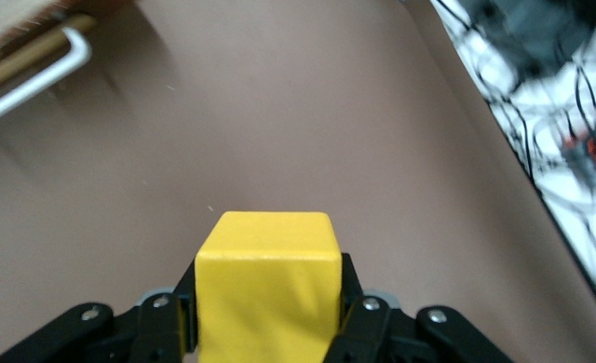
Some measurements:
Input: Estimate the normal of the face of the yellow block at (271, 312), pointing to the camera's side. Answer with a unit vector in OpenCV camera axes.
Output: [0.05, 0.17, -0.98]
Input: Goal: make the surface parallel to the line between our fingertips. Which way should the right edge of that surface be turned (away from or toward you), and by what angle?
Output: Turn it toward me by 3 degrees
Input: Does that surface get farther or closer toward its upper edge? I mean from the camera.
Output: Closer
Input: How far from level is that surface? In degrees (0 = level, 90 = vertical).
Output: 4 degrees
